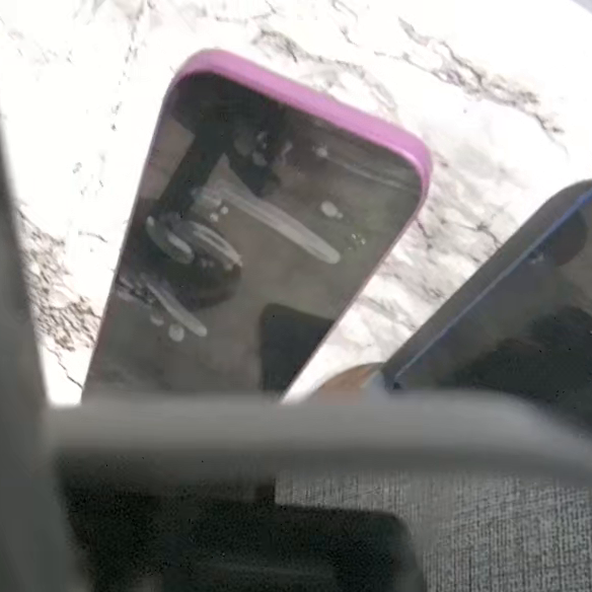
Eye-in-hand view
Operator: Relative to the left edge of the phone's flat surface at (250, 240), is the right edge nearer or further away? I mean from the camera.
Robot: Nearer
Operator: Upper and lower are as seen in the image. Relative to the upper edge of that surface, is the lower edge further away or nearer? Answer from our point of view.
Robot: Further away
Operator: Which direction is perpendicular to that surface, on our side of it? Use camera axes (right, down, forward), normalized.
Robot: (-0.25, 0.61, -0.75)
